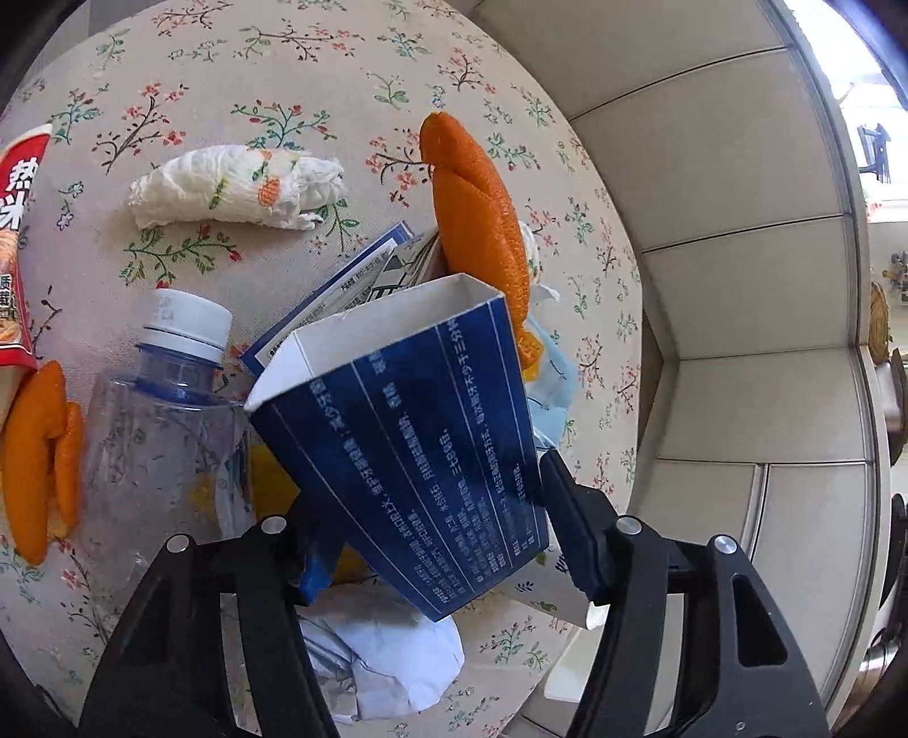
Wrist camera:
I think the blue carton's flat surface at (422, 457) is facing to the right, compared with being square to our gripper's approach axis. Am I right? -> Yes.
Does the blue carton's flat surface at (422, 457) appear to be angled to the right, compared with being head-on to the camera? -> Yes.
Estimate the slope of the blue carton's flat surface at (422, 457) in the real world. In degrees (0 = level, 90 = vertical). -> 22°.
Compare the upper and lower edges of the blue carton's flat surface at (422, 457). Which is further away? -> The lower edge.
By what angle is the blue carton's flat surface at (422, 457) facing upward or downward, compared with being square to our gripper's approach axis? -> 7° downward.
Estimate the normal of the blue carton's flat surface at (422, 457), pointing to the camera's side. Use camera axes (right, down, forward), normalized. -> x=0.47, y=0.34, z=-0.82
